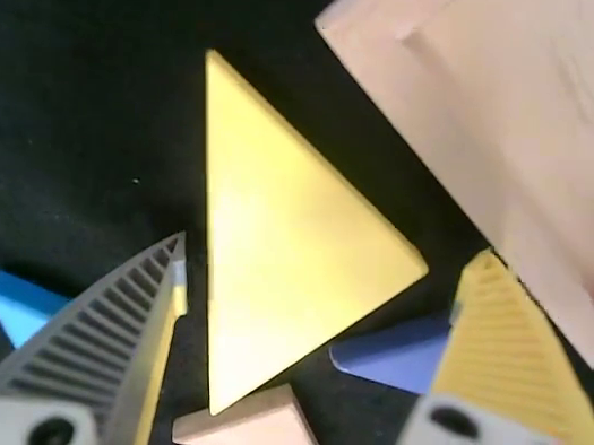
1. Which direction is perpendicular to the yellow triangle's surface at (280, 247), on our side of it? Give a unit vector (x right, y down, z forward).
(0.14, 0.56, -0.82)
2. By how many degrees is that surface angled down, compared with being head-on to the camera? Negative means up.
37
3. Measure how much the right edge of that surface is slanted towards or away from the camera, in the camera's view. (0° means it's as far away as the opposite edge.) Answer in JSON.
{"direction": "away", "degrees": 8}
